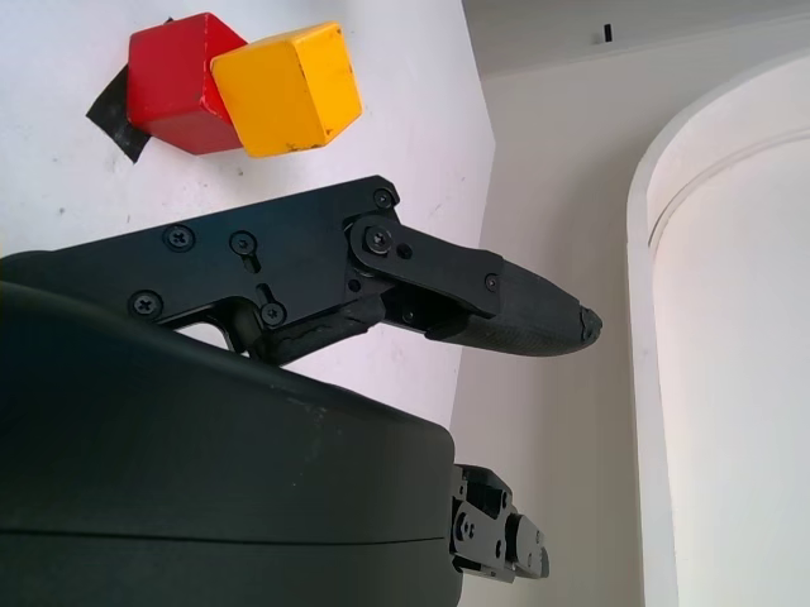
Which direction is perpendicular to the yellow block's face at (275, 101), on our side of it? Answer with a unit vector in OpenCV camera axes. [-0.27, 0.62, -0.74]
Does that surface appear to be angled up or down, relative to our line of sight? Down.
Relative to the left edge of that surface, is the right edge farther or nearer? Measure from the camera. Nearer.
